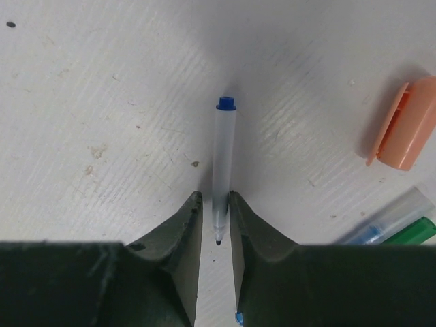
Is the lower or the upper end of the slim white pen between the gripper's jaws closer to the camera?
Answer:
upper
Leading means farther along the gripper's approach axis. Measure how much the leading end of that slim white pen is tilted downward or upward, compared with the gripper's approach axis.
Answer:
65° up
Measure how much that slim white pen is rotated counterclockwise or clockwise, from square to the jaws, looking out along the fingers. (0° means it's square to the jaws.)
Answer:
3° CW
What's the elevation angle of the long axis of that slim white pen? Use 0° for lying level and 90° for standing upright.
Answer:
2°
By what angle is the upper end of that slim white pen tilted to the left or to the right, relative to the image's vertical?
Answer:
3° right
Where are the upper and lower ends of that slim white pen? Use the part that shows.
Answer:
<225, 97> and <217, 244>
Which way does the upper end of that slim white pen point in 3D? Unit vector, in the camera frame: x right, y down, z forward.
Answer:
(0.04, -0.90, -0.43)
